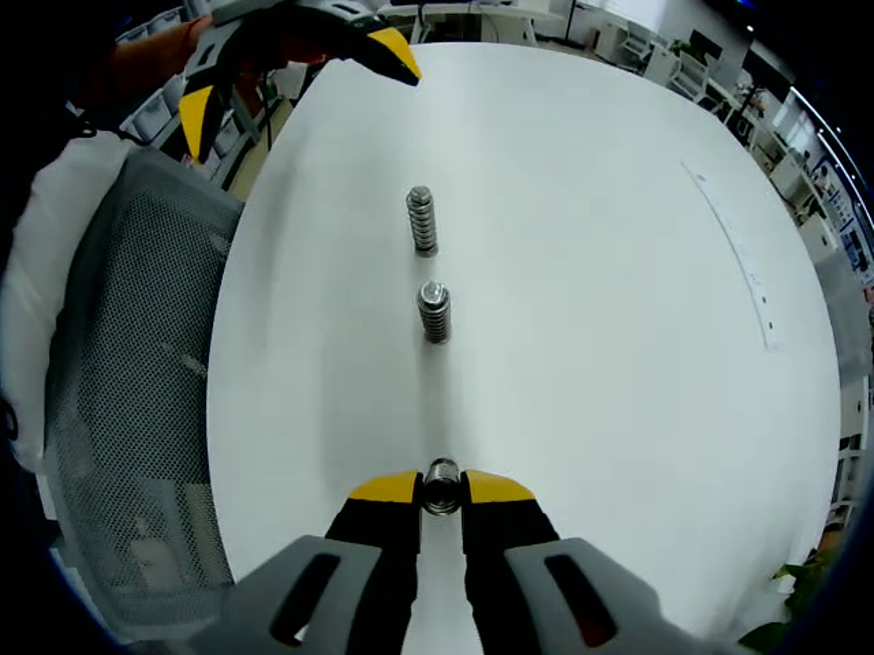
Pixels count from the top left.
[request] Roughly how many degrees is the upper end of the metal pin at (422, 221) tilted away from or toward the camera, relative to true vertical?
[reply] 0°
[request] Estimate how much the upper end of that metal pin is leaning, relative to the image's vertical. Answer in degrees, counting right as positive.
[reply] -7
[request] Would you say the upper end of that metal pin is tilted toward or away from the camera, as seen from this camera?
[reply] toward the camera
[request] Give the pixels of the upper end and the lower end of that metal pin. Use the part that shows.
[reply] (418, 186) and (427, 256)
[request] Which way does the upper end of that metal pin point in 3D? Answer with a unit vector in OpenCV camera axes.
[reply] (-0.04, -0.32, -0.95)
